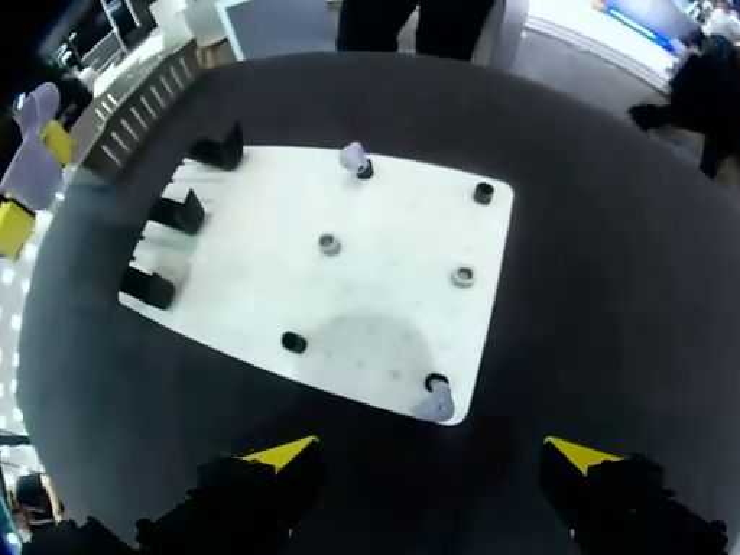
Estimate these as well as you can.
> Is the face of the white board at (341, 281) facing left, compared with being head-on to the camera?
yes
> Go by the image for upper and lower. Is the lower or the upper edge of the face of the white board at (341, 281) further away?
upper
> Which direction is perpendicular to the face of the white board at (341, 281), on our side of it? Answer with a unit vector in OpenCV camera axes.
[-0.16, -0.35, -0.92]
